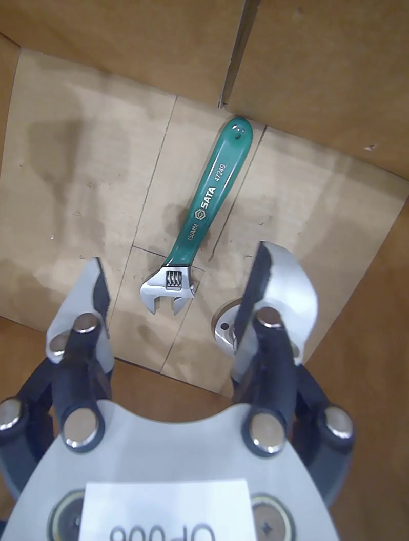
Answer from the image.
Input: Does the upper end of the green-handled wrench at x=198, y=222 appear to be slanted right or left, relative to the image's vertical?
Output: Right.
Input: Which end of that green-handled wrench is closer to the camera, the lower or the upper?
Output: Upper.
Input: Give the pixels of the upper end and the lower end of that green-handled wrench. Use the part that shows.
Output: x=243, y=118 and x=156, y=315
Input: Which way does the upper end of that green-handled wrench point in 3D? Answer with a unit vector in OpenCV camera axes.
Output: x=0.41, y=-0.84, z=-0.34
